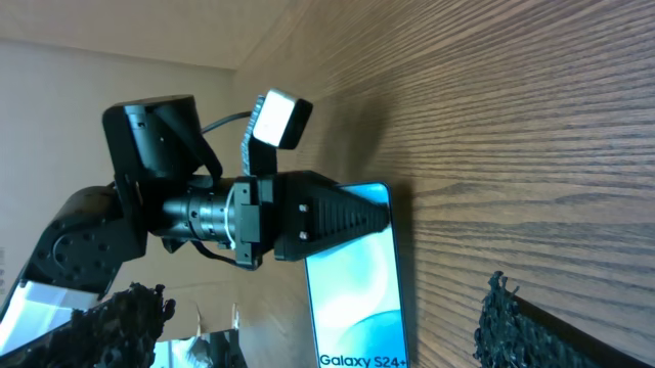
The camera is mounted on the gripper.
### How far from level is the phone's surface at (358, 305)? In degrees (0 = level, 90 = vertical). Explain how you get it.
Normal (right, down, forward): [-0.25, 0.07, -0.96]
Up: [-0.90, 0.04, -0.44]
Result: 49°.

